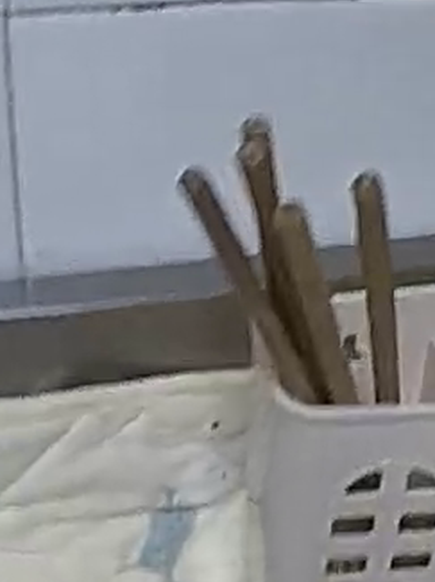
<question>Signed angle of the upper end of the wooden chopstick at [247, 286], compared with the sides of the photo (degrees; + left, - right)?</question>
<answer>28</answer>
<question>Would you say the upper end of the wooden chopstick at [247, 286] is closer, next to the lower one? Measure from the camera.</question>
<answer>Yes</answer>
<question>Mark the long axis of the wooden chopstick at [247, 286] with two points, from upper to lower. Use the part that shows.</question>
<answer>[187, 170] and [308, 403]</answer>
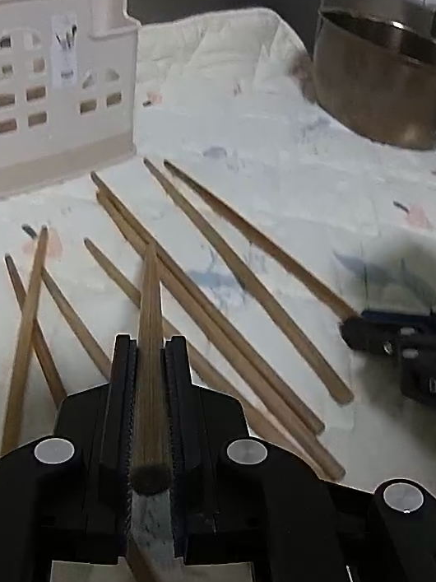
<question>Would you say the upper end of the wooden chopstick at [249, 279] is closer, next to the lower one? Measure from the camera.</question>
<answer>No</answer>
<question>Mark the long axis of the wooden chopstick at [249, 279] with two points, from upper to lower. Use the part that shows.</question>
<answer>[145, 159] and [350, 401]</answer>
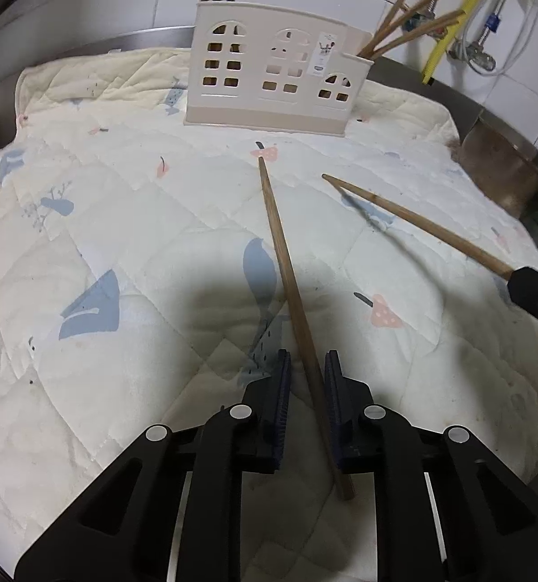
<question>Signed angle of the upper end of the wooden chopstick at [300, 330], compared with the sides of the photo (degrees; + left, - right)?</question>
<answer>14</answer>
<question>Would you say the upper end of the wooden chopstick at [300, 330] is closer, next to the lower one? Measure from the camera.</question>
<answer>No</answer>
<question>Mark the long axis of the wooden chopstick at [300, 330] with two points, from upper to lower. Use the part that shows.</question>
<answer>[260, 156] and [345, 500]</answer>
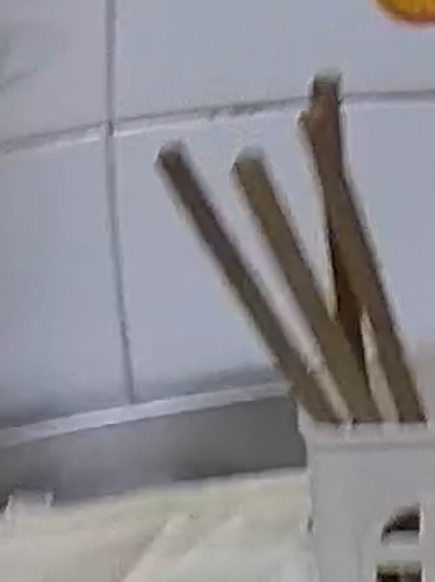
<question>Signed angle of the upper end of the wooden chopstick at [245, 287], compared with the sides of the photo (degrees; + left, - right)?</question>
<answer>31</answer>
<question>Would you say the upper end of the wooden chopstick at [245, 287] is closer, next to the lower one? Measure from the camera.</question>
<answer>Yes</answer>
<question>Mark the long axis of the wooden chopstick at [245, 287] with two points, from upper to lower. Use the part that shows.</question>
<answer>[162, 148] and [331, 426]</answer>
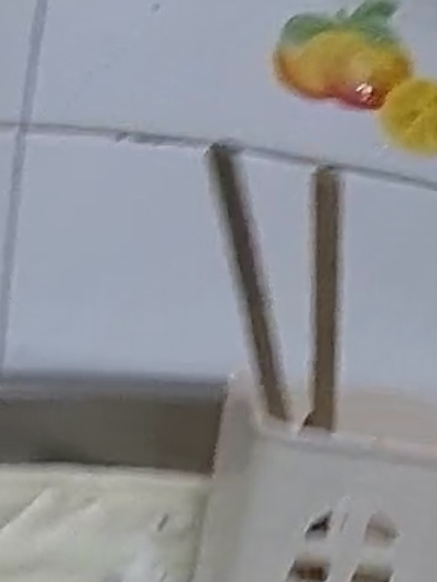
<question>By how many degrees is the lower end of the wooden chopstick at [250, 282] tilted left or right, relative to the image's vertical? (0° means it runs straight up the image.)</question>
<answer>12 degrees right</answer>
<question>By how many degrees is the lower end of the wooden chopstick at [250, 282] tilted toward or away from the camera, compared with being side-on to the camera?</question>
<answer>26 degrees away</answer>
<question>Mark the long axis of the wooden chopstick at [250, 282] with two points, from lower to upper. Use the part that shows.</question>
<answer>[279, 423] and [219, 143]</answer>
